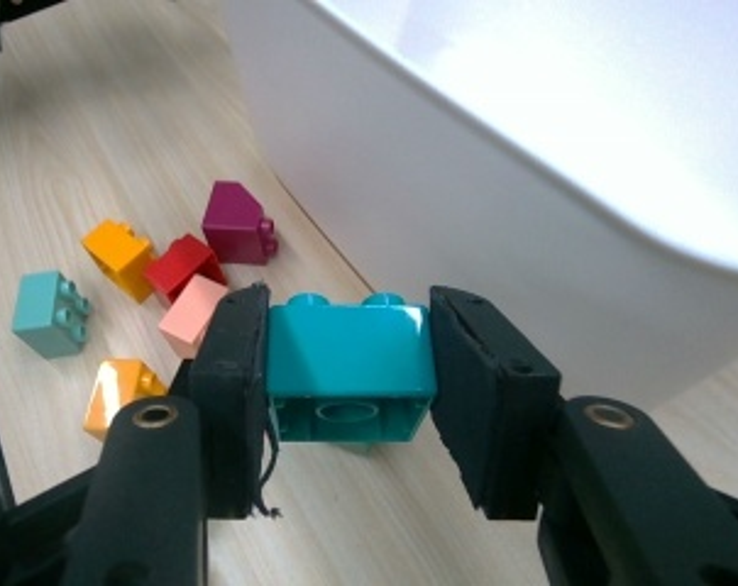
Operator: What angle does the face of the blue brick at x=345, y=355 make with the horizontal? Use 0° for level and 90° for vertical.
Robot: 6°
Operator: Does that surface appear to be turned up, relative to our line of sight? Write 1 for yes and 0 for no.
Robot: 1
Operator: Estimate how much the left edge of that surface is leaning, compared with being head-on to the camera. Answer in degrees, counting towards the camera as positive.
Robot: 4
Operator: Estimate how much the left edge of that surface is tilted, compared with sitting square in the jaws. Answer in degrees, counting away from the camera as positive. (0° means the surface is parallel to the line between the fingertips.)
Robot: 1
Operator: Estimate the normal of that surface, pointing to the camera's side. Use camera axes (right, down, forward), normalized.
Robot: x=0.11, y=-0.47, z=-0.88
